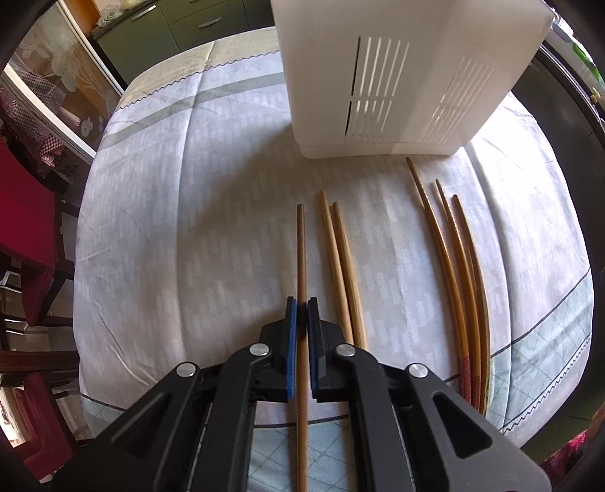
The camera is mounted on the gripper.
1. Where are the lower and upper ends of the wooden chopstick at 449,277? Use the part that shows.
465,403 and 406,157
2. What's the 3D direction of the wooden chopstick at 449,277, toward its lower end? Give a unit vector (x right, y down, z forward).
(0.21, 0.94, -0.25)
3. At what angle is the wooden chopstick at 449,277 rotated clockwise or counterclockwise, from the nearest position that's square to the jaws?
14° counterclockwise
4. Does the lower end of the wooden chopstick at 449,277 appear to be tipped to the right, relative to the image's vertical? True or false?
true
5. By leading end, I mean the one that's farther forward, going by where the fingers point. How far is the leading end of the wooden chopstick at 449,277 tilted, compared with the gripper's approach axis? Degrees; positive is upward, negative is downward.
60
